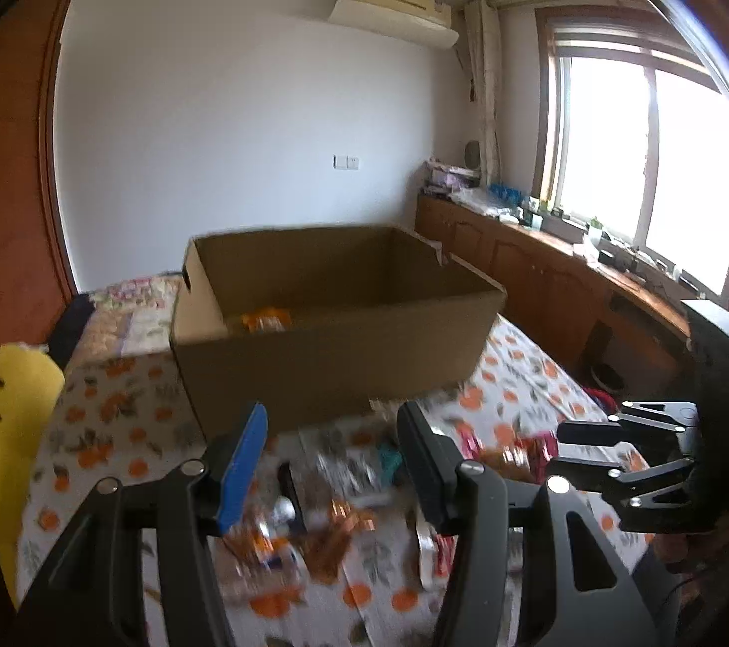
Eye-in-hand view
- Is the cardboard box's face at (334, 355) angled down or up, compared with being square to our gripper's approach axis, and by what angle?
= 23° down
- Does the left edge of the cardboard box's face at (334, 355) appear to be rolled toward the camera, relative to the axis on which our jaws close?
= yes
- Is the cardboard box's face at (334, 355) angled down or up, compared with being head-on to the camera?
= down
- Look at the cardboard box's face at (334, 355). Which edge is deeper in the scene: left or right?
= the right edge
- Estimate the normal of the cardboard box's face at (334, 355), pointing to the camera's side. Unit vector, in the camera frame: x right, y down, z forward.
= [0.42, 0.56, -0.71]
